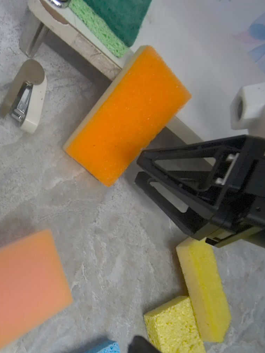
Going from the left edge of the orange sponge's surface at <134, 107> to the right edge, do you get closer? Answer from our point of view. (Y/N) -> N
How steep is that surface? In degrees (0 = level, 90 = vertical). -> 42 deg
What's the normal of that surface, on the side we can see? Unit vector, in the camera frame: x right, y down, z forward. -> x=0.43, y=0.36, z=-0.83
